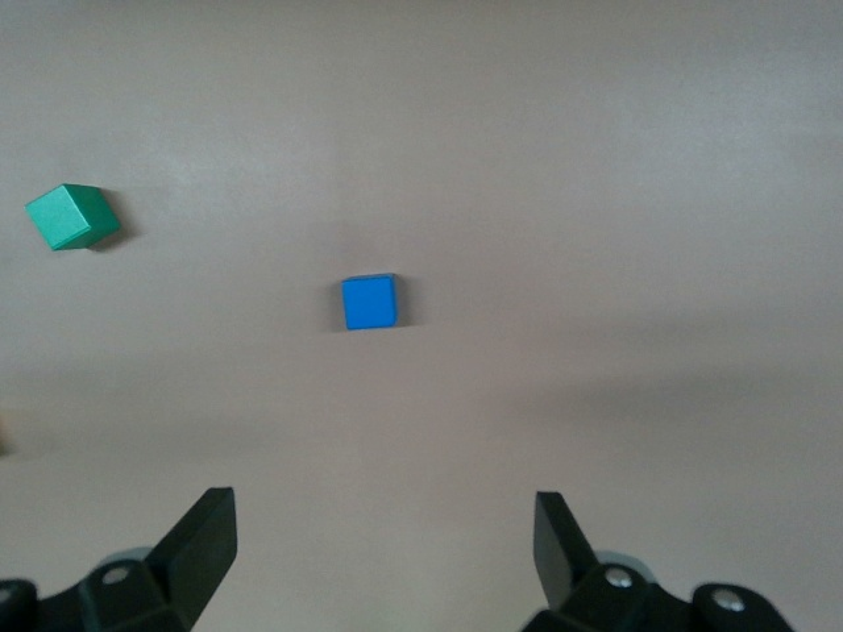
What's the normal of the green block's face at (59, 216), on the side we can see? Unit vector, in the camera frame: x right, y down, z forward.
x=0.01, y=0.17, z=-0.99
